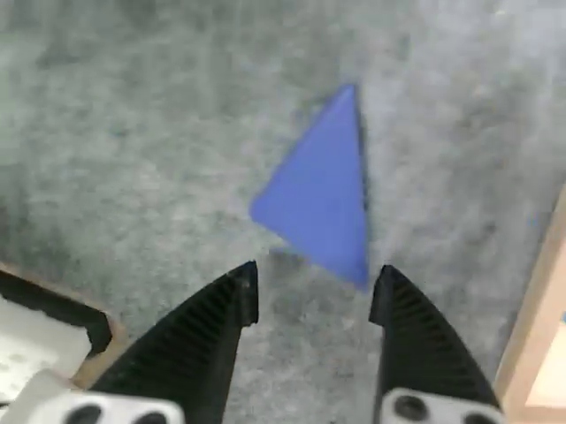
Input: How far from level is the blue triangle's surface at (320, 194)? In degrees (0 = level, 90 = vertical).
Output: 5 degrees
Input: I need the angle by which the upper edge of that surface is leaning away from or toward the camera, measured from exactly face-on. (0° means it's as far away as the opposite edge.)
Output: 23 degrees toward
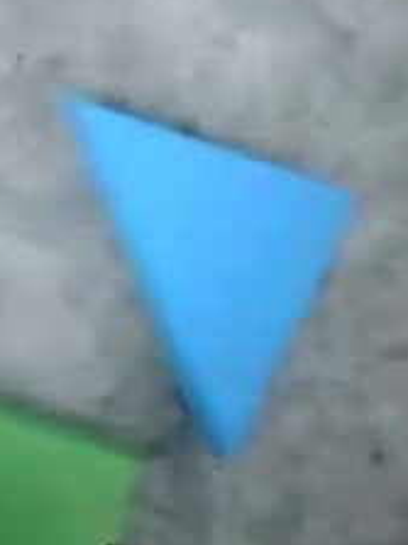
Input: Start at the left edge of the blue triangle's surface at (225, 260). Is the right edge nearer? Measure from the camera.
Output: No
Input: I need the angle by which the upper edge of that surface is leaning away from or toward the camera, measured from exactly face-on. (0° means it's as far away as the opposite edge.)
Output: 8 degrees toward
